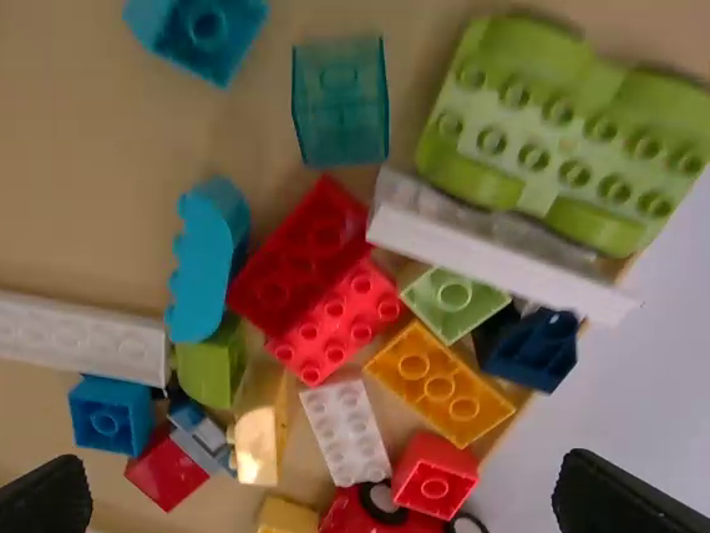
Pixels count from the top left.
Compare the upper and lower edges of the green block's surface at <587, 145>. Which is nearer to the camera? upper
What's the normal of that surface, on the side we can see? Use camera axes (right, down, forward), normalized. (-0.01, 0.48, -0.88)
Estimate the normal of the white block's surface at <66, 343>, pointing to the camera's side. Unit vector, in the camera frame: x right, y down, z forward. (-0.06, 0.33, -0.94)
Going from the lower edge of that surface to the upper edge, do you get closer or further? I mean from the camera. closer
